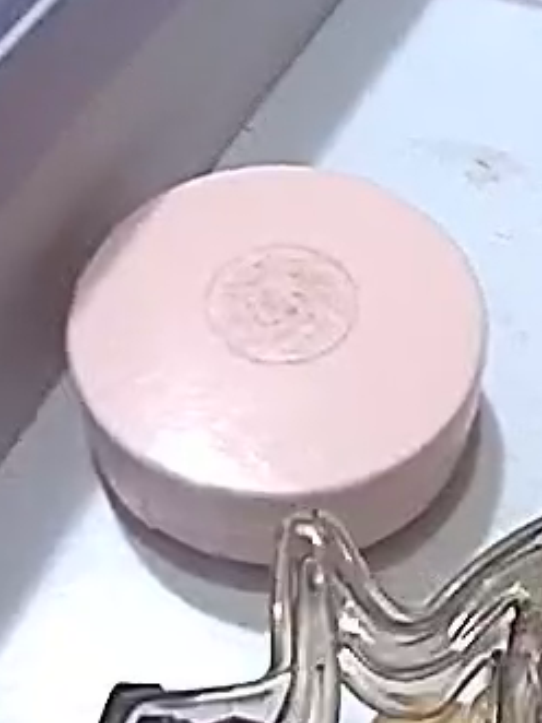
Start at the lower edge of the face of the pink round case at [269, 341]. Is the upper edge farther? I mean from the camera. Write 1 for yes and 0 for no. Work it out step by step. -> Normal (right, down, forward): [0.00, -0.57, -0.82]
Result: 1
